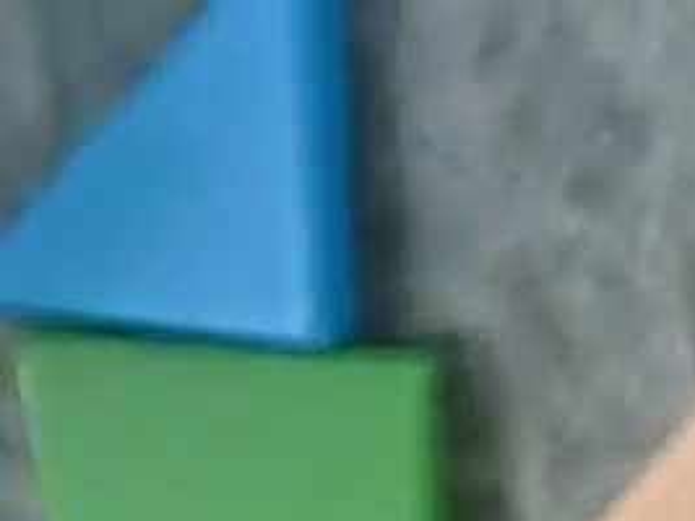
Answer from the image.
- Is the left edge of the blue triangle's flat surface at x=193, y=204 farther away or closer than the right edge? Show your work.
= Normal (right, down, forward): [-0.38, 0.09, -0.92]
Result: farther away
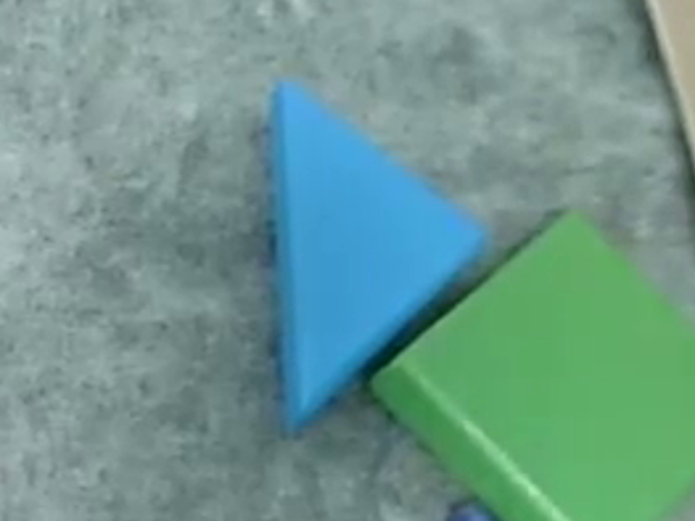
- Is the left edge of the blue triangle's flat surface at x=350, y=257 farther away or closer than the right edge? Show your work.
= Normal (right, down, forward): [0.24, -0.46, -0.85]
Result: closer
